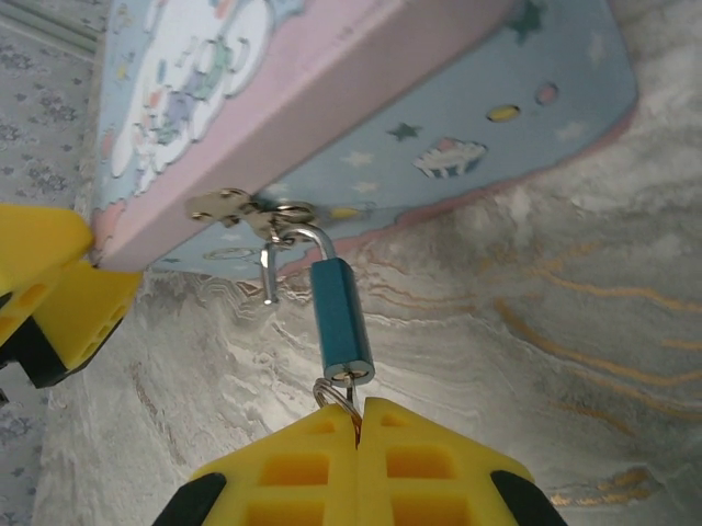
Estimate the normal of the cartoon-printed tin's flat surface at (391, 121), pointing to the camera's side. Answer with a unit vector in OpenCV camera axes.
[0.12, 0.96, -0.26]
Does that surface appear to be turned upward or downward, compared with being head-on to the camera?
down
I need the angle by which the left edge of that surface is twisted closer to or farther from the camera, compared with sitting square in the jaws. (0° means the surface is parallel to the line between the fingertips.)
closer by 6 degrees
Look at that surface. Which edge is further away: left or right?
right
